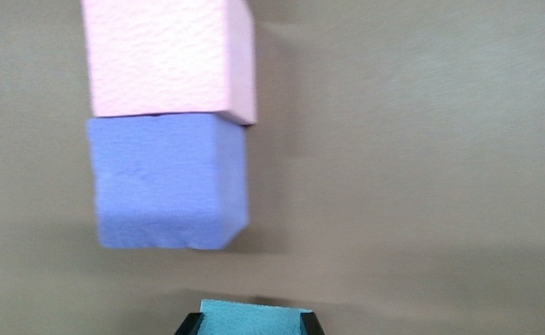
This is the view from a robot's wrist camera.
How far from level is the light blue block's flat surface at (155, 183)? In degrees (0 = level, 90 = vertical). 1 deg
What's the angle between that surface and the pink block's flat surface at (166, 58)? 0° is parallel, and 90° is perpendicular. 2 deg
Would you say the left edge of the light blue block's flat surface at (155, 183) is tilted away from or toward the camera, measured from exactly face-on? away
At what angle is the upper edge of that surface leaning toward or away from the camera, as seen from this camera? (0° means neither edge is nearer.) 5 deg toward
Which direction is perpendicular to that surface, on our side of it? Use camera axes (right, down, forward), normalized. (-0.10, 0.02, -0.99)
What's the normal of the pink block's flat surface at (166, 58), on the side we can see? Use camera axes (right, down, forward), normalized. (-0.12, 0.06, -0.99)
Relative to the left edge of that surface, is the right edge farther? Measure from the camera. no
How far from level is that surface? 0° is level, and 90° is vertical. 2 deg
